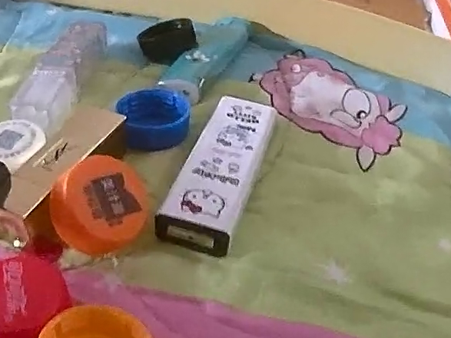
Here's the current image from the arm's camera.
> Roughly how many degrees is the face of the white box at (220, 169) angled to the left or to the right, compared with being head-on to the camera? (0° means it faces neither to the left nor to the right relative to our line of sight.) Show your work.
Normal (right, down, forward): x=0.11, y=-0.75, z=-0.65
Result: 9 degrees to the right
